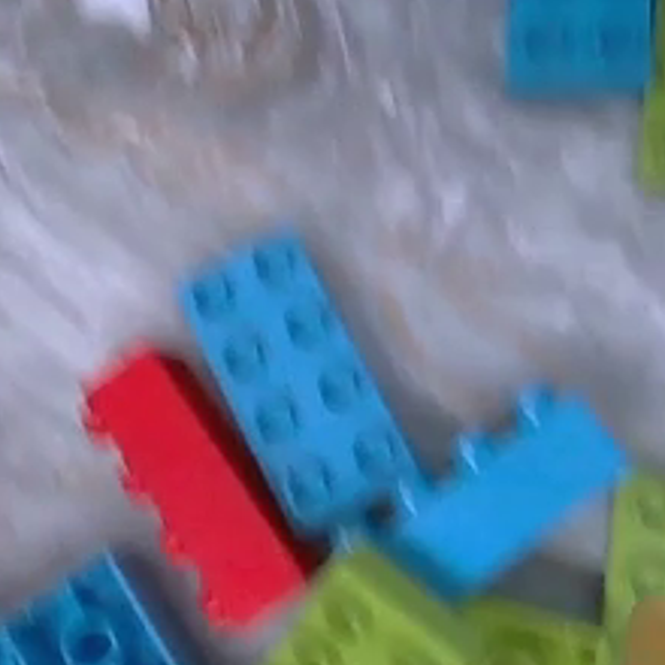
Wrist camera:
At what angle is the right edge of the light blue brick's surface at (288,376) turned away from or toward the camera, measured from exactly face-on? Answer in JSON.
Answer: {"direction": "toward", "degrees": 8}
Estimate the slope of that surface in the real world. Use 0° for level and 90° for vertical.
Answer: 1 degree.
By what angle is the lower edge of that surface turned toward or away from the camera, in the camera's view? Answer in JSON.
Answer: {"direction": "toward", "degrees": 4}
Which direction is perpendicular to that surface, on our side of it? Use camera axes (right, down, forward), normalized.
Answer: x=-0.10, y=-0.11, z=-0.99
